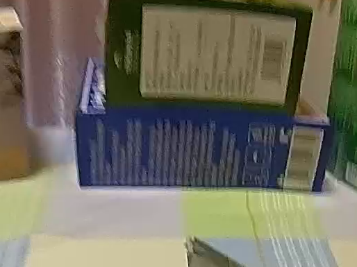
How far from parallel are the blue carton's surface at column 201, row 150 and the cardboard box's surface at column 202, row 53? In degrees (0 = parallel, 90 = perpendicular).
2 degrees
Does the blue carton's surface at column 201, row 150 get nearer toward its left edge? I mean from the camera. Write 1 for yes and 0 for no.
1
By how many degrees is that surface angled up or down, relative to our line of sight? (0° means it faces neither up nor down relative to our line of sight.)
Down by 23 degrees
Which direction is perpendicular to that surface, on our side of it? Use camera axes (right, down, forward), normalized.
[0.11, 0.35, -0.93]
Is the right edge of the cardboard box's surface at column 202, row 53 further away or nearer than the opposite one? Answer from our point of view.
Further away
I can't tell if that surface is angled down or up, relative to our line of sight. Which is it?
Down
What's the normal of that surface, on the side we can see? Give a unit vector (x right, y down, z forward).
[0.11, 0.38, -0.92]
